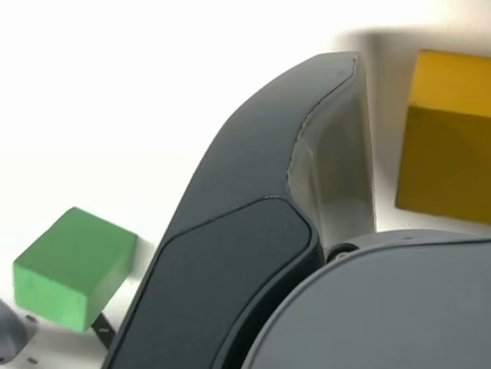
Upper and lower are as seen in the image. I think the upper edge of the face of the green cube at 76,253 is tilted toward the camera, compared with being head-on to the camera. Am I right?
no

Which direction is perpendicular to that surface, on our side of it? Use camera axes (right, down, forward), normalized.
(0.24, -0.64, -0.73)

